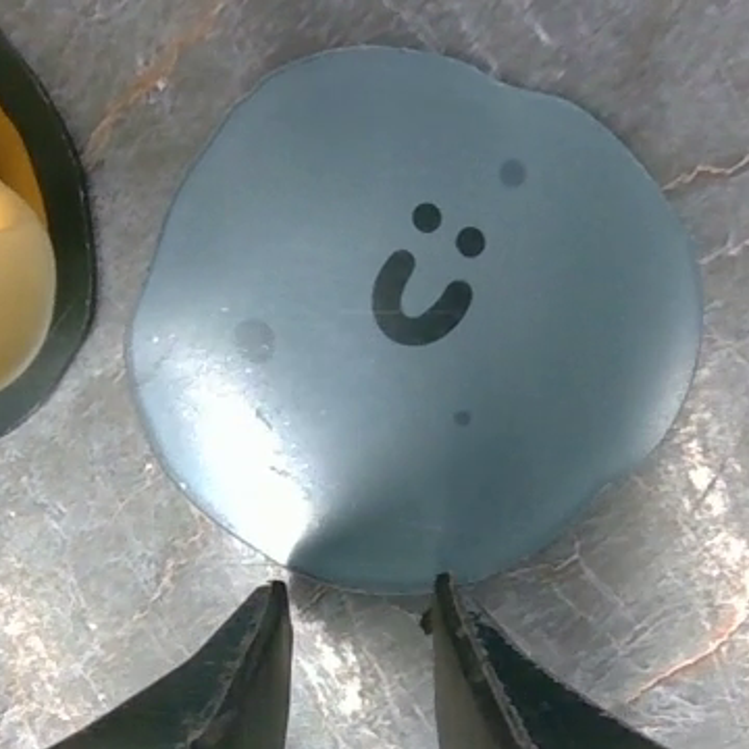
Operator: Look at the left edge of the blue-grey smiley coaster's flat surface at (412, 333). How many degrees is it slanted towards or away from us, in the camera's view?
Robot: away by 10 deg
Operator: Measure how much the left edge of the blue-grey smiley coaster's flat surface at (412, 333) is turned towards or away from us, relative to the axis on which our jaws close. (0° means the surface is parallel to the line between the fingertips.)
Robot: away by 12 deg
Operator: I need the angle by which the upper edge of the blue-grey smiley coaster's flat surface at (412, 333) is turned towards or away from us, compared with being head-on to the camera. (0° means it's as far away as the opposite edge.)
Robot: towards by 5 deg
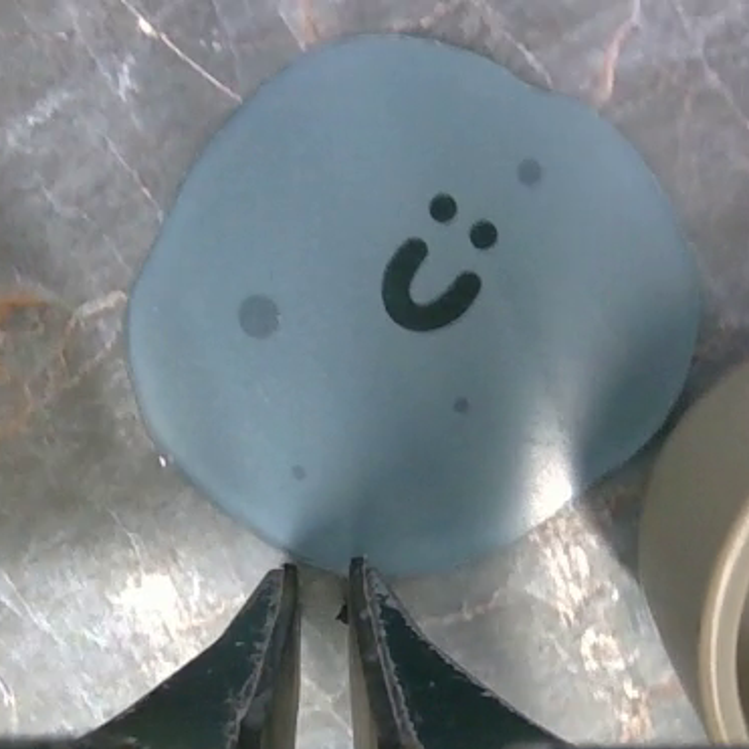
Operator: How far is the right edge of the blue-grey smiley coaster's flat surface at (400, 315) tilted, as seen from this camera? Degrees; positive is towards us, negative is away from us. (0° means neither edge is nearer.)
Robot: 2
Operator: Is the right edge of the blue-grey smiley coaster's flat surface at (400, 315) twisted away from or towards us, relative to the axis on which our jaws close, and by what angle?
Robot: towards by 6 deg
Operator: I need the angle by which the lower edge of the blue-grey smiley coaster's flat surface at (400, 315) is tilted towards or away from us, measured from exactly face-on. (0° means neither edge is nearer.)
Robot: away by 3 deg
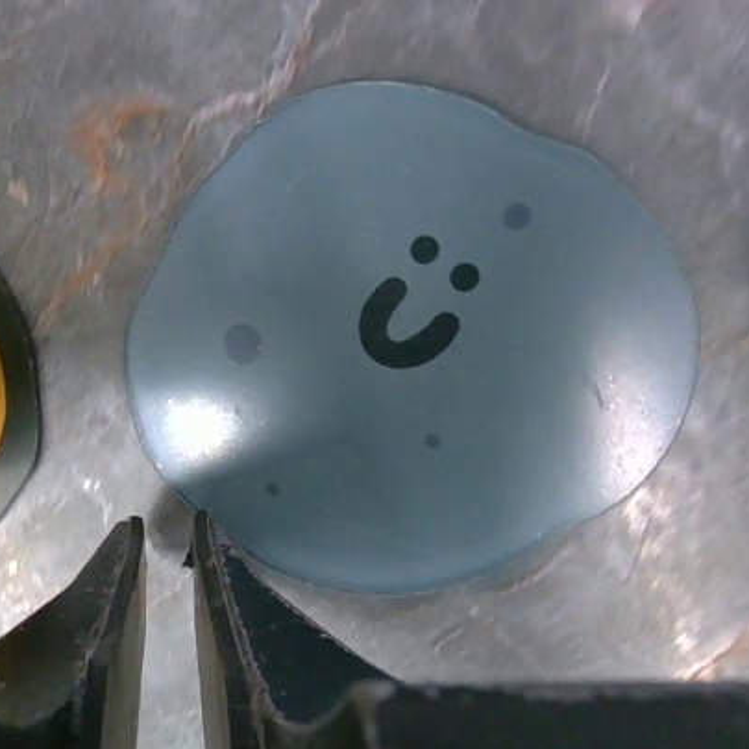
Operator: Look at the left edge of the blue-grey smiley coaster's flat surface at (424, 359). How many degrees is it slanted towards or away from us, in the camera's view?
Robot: away by 6 deg
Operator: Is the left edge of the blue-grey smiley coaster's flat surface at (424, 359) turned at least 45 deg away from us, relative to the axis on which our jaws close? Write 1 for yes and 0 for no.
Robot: 0
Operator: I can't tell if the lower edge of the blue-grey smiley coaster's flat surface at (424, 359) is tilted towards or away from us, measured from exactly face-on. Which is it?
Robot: away
